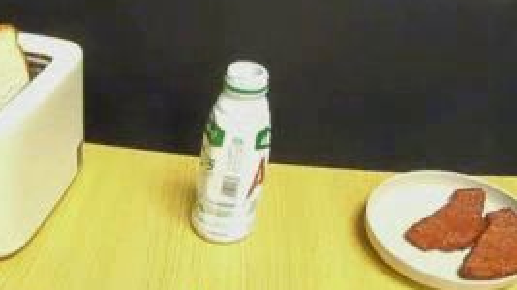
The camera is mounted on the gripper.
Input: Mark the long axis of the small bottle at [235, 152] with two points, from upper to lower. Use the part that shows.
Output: [249, 62] and [219, 241]
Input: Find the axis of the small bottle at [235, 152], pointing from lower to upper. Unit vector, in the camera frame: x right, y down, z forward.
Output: (0.14, -0.91, -0.39)
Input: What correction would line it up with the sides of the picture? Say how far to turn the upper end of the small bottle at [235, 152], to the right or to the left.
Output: turn it to the left by 10°
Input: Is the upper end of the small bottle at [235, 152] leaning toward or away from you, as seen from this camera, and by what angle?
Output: toward me by 24°
